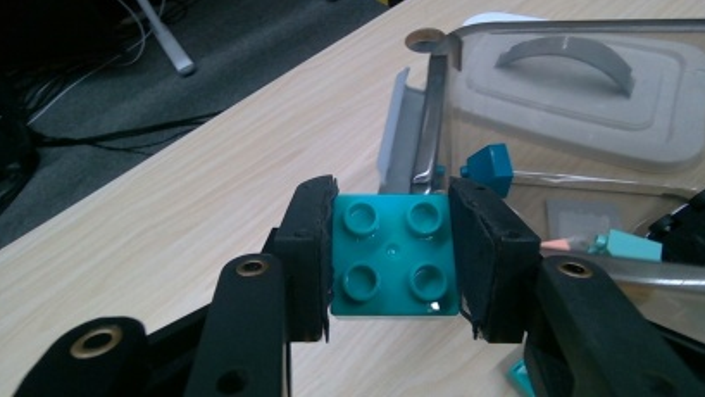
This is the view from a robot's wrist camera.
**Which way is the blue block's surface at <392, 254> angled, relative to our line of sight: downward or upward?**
Up

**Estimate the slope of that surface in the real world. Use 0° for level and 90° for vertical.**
16 deg

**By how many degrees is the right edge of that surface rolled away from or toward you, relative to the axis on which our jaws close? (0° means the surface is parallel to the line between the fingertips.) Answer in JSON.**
{"direction": "away", "degrees": 2}

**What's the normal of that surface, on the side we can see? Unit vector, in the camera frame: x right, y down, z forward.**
[0.02, -0.39, -0.92]

